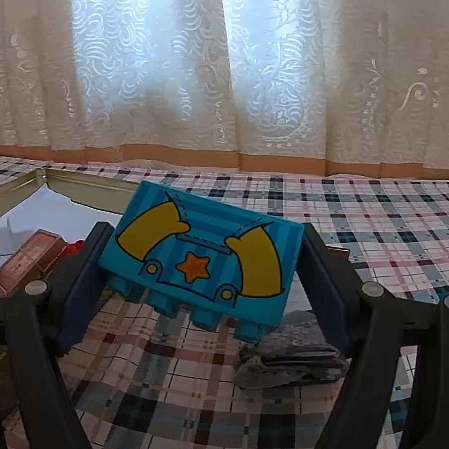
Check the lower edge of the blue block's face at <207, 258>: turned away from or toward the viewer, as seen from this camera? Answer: toward
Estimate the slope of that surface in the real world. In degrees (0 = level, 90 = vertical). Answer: 33°
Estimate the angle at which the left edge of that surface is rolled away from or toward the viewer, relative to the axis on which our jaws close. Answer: away by 3°
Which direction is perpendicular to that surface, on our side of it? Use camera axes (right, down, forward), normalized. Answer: (0.01, -0.43, -0.90)
